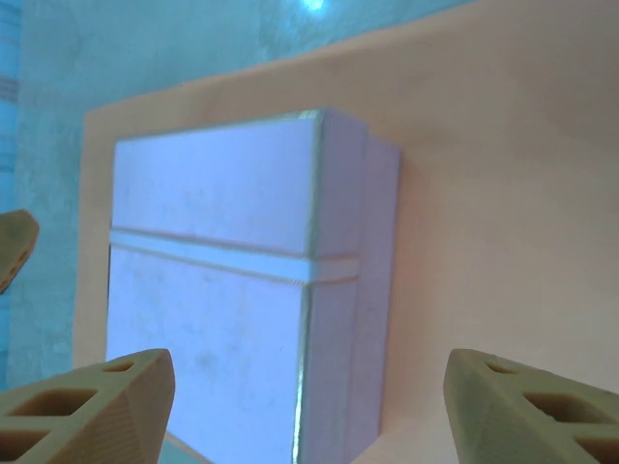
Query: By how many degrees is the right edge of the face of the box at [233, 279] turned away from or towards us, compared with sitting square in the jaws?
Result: 37° towards us
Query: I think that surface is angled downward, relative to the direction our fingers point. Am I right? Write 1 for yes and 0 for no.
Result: 0
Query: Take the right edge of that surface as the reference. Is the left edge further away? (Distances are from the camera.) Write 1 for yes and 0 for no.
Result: 1
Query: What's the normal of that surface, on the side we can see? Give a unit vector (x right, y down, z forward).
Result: x=-0.60, y=0.01, z=-0.80
